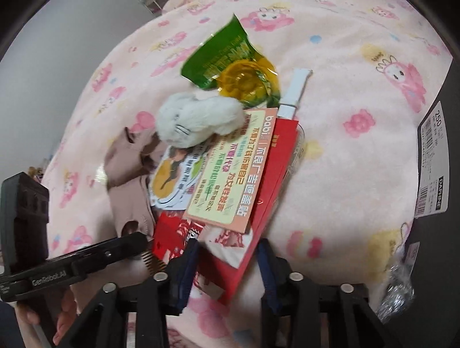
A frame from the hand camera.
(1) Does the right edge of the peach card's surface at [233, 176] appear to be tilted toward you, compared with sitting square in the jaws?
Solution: Yes
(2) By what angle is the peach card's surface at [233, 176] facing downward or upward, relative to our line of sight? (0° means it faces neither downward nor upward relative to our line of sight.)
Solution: 29° up
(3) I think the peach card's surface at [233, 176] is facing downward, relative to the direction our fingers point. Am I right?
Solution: No
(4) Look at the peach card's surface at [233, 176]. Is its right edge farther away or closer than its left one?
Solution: Closer
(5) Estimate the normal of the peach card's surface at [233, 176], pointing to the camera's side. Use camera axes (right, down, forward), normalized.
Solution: (-0.42, -0.46, -0.78)
